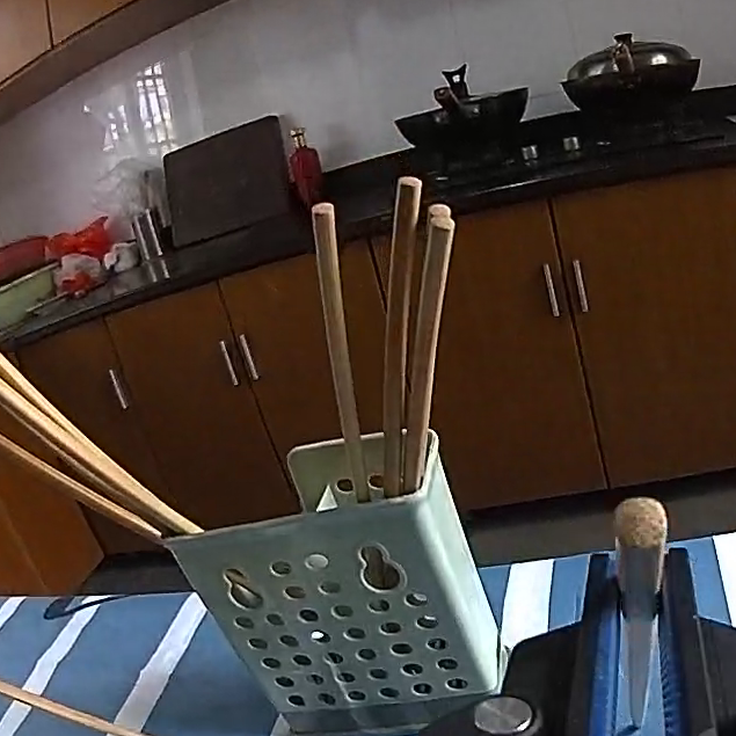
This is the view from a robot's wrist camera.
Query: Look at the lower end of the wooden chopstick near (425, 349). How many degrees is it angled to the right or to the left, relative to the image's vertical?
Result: 6 deg to the left
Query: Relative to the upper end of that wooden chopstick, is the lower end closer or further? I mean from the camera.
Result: further
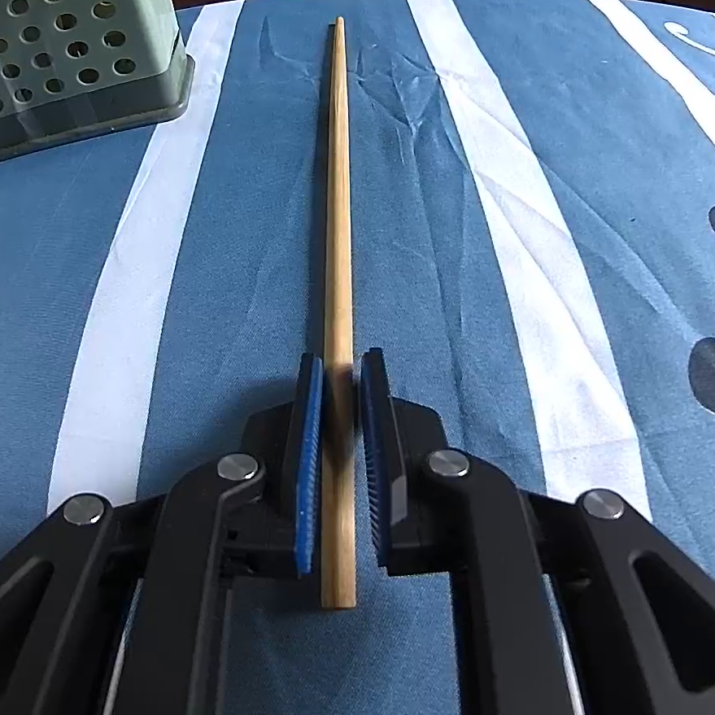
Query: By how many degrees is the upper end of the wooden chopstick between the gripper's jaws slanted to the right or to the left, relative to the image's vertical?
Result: 0 deg
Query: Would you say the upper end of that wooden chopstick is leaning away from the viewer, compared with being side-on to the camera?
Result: yes
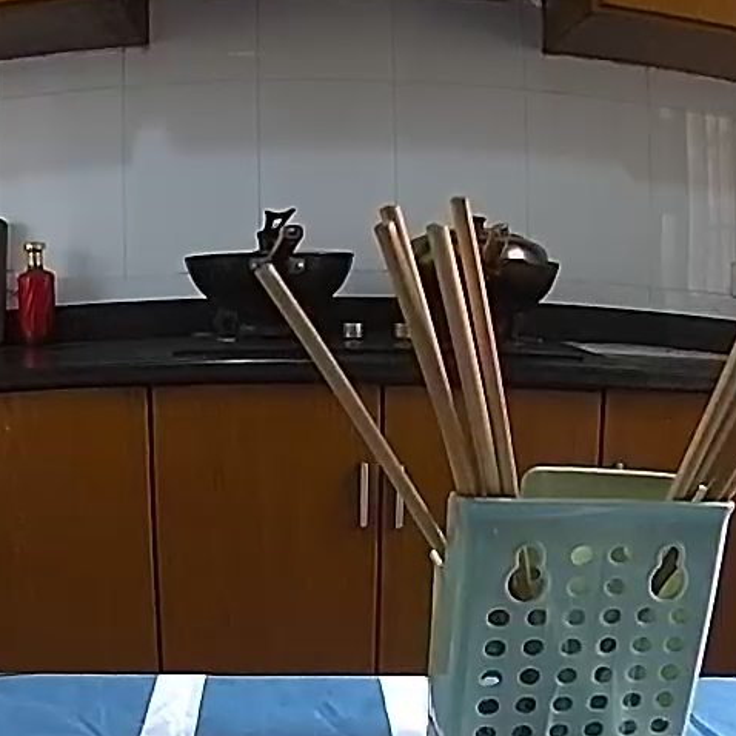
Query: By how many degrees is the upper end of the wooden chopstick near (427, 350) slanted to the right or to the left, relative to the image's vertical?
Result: 17 deg to the left
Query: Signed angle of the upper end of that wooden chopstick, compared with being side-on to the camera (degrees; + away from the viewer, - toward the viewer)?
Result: -24
